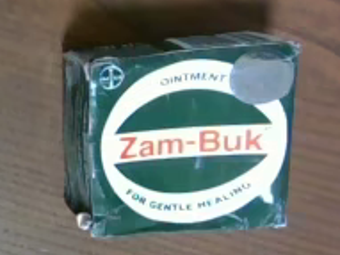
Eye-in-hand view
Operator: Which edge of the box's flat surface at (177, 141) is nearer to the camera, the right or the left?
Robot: left
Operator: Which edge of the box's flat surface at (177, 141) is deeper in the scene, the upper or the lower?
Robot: lower
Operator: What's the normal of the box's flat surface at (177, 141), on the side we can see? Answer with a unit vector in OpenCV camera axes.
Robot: x=0.42, y=0.26, z=-0.87
